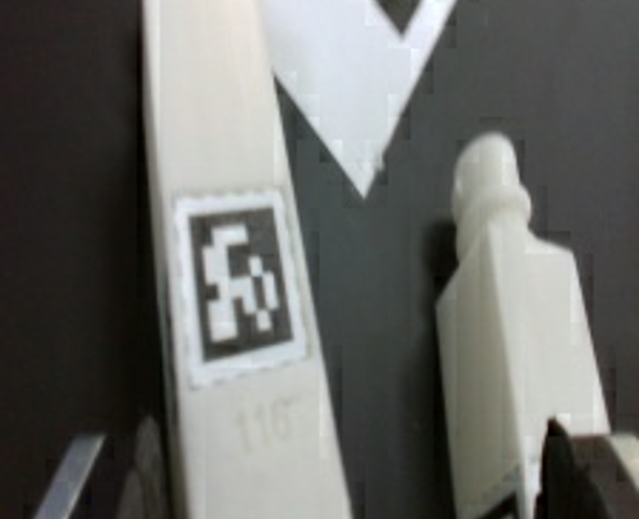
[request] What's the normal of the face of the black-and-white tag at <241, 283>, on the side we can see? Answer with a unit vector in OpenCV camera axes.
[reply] [0.28, -0.52, -0.81]
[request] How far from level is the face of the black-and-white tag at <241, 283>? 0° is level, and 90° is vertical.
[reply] 2 degrees.
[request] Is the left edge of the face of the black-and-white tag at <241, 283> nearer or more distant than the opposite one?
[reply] Nearer.
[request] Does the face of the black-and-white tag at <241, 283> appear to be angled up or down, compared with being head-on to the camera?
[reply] Up.
